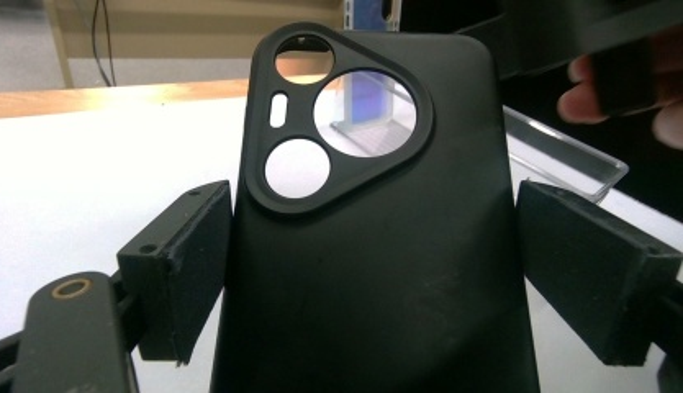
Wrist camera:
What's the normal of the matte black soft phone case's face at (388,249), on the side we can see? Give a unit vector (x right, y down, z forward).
x=0.02, y=-0.24, z=-0.97

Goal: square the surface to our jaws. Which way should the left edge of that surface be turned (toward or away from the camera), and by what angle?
0 deg

